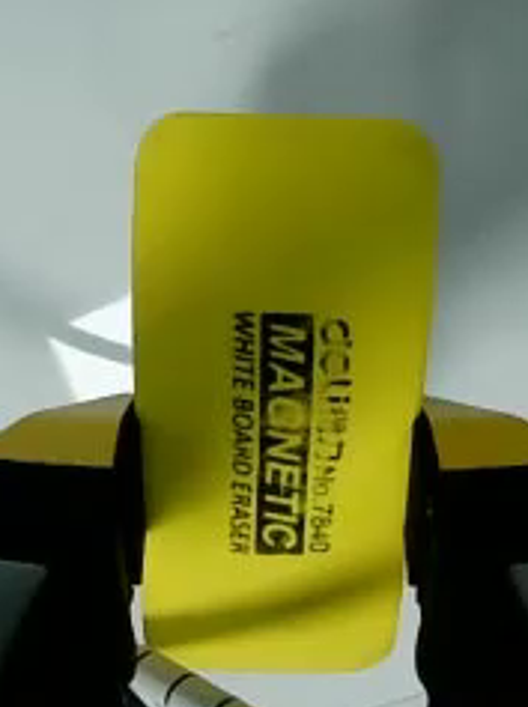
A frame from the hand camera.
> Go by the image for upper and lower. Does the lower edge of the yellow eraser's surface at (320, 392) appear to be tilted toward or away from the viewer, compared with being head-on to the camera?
Away
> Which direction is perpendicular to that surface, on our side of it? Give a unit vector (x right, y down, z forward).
x=0.02, y=0.20, z=-0.98
